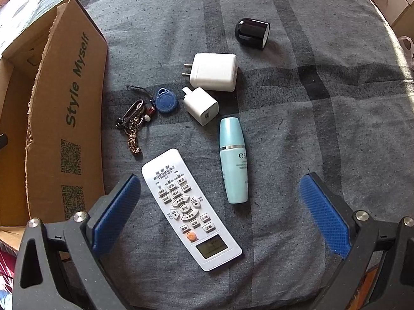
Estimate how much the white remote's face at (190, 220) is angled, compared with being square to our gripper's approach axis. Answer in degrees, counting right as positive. 0
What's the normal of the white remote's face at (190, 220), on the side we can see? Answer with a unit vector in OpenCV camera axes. (-0.07, -0.12, -0.99)
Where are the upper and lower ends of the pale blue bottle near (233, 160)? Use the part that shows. (228, 117) and (239, 203)
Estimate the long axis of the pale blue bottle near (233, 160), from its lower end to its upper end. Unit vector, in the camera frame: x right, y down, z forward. (-0.10, -0.99, 0.12)
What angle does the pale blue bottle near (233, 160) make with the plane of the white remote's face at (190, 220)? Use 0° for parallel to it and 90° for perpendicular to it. 1°
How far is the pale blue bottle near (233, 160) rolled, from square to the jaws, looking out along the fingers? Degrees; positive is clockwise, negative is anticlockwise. -8
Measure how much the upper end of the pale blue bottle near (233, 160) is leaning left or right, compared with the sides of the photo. 7° left
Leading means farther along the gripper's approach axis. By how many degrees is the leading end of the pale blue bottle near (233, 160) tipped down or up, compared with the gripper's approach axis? 58° up
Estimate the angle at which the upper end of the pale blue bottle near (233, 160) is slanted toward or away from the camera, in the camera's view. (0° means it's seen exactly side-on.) 4° away from the camera
